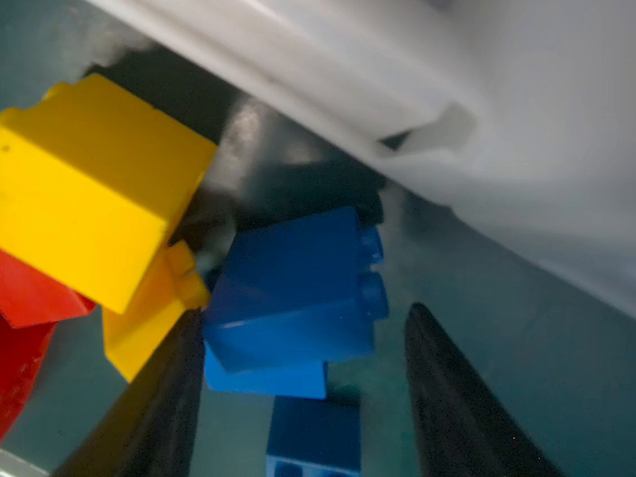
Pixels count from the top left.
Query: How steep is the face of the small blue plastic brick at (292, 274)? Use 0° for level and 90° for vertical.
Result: 86 degrees
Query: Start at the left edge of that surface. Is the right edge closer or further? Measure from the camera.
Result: closer
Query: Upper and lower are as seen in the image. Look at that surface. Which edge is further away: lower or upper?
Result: the upper edge
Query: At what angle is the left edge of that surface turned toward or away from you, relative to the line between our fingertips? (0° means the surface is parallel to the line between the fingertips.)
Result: 20 degrees away from me
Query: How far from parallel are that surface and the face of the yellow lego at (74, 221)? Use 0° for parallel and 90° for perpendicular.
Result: 86 degrees
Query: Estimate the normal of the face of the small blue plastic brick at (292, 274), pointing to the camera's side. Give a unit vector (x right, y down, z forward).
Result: x=-0.31, y=-0.70, z=-0.64
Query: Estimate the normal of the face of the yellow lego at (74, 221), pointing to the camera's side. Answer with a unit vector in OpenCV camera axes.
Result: x=-0.05, y=0.63, z=-0.78
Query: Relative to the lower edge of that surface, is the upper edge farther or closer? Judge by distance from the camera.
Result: closer
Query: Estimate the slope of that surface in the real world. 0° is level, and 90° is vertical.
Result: 2 degrees
